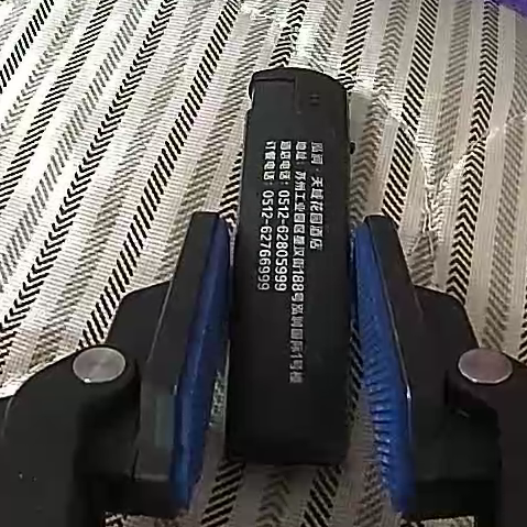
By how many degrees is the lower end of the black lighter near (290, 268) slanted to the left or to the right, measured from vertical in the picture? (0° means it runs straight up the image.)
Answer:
Left by 3°.
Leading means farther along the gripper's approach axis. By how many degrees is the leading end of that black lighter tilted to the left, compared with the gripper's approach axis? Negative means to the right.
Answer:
-3
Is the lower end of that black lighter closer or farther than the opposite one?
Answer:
Closer.
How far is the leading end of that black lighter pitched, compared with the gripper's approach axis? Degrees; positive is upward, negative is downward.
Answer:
36
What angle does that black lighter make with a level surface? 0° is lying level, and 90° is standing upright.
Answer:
1°.
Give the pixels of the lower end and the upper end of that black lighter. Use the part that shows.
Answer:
(281, 466) and (299, 68)
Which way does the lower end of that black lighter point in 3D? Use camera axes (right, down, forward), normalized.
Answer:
(-0.06, 0.92, -0.38)
